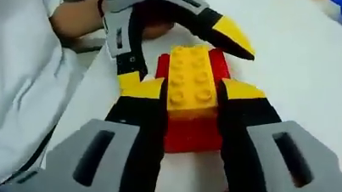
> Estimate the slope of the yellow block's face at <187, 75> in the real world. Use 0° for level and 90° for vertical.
3°
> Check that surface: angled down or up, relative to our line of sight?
Up
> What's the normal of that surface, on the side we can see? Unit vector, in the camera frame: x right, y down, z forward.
(-0.16, -0.64, -0.75)
